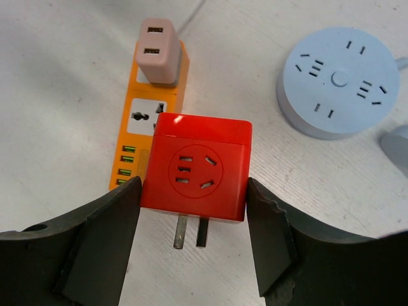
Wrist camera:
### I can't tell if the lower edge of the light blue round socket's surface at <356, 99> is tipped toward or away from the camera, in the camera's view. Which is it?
Toward.

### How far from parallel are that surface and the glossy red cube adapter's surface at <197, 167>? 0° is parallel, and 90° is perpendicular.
8°.

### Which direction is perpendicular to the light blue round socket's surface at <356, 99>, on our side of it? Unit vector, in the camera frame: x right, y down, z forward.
x=-0.10, y=-0.13, z=-0.99

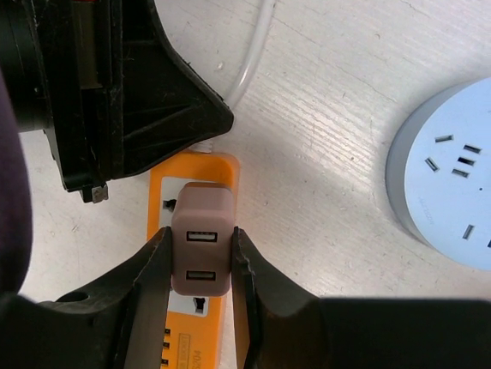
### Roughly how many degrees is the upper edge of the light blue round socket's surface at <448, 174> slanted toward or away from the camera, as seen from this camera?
Toward by 7°.

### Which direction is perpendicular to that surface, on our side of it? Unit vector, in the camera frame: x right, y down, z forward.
x=-0.10, y=0.12, z=-0.99

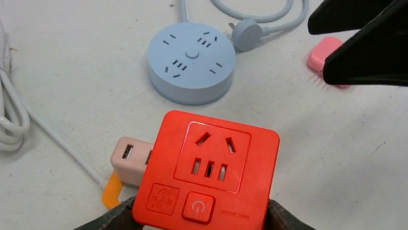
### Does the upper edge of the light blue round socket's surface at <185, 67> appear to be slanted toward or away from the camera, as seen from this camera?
Away.

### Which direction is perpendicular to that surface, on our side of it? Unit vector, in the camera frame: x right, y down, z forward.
x=0.07, y=-0.57, z=-0.82

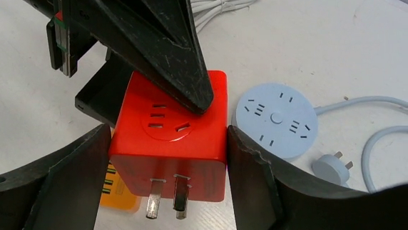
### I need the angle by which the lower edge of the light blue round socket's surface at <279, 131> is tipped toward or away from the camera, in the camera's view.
Toward by 23°.

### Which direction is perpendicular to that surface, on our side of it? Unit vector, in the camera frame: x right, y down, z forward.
x=0.07, y=-0.42, z=-0.91

